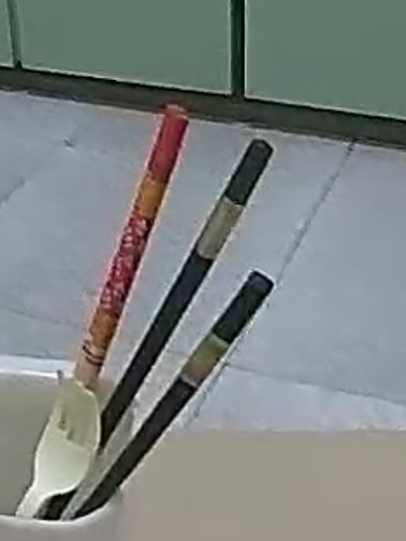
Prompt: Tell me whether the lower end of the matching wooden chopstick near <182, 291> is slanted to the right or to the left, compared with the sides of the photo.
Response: To the left

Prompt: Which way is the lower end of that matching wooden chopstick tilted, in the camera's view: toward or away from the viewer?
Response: Away from the viewer

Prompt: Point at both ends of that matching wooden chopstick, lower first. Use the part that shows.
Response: <95, 440> and <266, 140>

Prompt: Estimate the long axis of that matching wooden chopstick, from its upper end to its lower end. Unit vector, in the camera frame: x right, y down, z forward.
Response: [-0.47, 0.83, 0.30]

